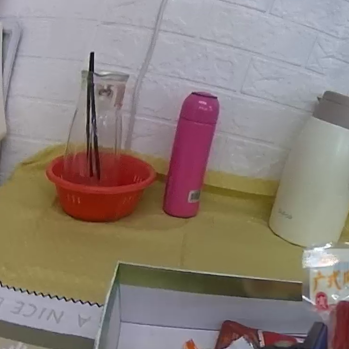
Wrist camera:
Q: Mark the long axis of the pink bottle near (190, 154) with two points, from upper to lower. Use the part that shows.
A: (205, 92) and (179, 217)
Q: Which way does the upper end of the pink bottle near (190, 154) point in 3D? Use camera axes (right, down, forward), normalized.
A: (0.16, -0.95, -0.26)
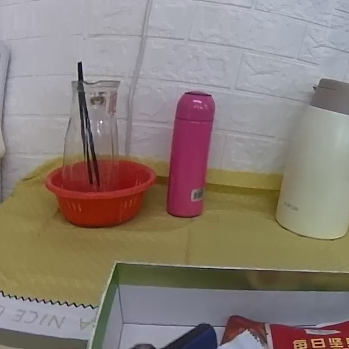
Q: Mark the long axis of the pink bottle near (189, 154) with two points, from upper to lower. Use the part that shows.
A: (198, 91) and (183, 217)
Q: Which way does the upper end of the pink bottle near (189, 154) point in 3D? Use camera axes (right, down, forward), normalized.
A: (0.07, -0.97, -0.24)
